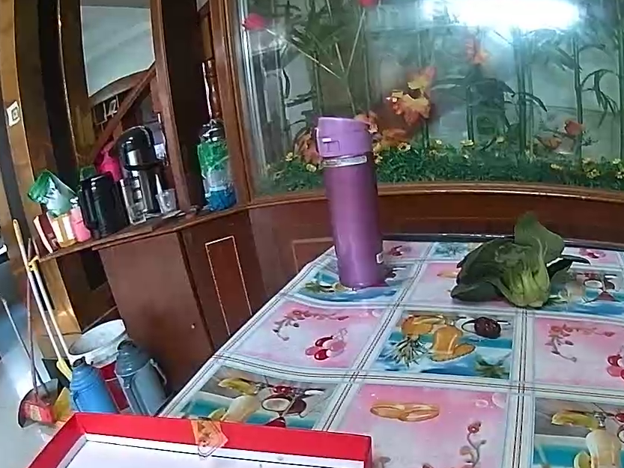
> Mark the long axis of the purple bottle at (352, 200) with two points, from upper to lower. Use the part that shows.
(342, 114) and (363, 288)
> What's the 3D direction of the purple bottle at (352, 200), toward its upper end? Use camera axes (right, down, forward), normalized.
(-0.16, -0.96, -0.24)
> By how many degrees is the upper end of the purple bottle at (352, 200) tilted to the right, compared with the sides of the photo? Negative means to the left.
-7
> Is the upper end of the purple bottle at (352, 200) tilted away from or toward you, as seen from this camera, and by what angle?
toward by 11 deg
